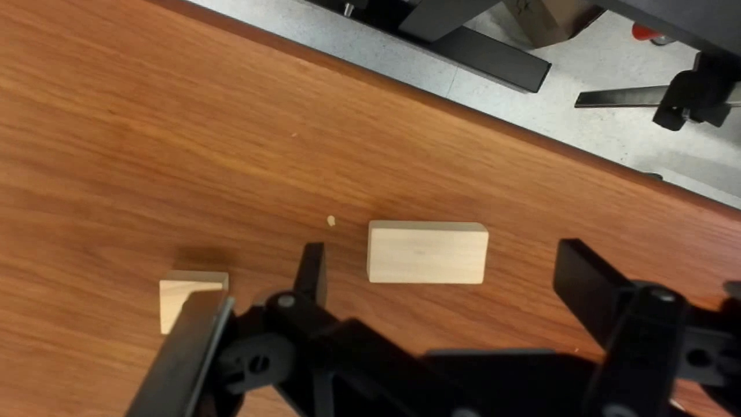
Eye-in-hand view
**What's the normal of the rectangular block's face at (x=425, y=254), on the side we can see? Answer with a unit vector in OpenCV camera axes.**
x=0.05, y=0.22, z=-0.97

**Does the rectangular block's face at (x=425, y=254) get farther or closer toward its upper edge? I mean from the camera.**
Closer

